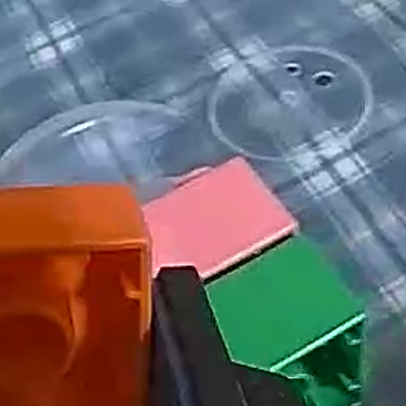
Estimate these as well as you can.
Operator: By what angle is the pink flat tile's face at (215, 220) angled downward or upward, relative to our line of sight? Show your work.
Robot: Normal (right, down, forward): [-0.13, -0.63, -0.77]
Result: Upward by 38°
